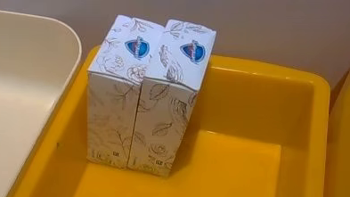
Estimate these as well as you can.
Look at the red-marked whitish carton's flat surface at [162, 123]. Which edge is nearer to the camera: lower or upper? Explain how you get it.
Normal (right, down, forward): x=-0.19, y=0.66, z=-0.73
Result: The upper edge
